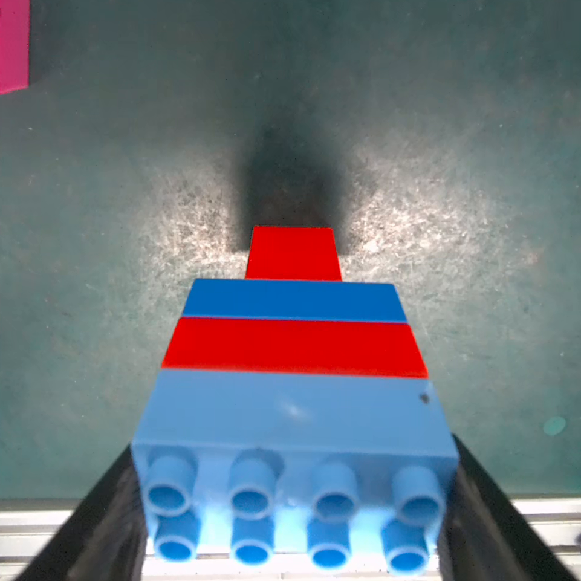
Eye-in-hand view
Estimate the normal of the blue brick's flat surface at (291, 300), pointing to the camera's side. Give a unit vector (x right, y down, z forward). [0.05, -0.77, -0.64]
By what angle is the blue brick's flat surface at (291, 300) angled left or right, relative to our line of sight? Right by 4°.
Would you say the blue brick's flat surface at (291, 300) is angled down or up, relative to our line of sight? Up.
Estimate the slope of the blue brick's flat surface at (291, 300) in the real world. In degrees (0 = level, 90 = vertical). 82°.
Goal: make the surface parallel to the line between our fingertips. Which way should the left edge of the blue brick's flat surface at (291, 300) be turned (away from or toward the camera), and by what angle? Turn it away from the camera by 3°.
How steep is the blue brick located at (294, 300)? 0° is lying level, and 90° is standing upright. 3°.
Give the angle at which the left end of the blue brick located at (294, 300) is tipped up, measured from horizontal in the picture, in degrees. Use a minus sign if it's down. 1
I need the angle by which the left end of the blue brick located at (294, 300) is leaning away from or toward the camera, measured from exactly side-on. Toward the camera by 4°.
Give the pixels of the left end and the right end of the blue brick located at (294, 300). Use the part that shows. (183, 298) and (406, 303)
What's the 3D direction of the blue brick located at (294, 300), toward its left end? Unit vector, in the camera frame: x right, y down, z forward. [-1.00, -0.02, -0.05]
